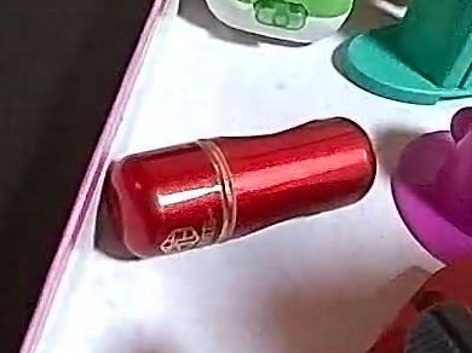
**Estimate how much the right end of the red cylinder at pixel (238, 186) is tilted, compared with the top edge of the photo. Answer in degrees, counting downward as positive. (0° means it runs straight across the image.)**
-13

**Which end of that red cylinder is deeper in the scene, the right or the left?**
right

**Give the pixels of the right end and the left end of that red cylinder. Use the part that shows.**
(376, 152) and (100, 217)

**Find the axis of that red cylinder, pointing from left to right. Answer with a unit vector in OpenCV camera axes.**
[0.86, -0.19, 0.47]

